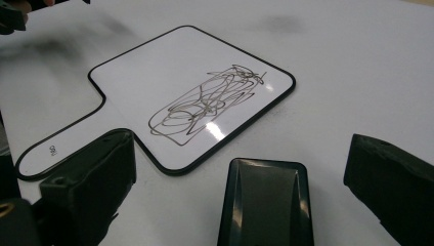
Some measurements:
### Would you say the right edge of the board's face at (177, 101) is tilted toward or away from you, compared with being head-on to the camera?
Toward.

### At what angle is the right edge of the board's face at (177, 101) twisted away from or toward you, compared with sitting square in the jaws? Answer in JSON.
{"direction": "toward", "degrees": 7}

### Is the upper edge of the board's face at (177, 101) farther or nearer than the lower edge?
Farther.

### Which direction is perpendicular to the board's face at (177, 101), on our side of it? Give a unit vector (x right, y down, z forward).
[-0.12, -0.65, -0.75]

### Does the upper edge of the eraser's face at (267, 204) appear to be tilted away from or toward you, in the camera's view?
Away.

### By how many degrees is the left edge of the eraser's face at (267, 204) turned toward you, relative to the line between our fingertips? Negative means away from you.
-8

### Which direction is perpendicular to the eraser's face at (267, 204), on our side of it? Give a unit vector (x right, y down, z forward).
[-0.13, -0.65, -0.75]

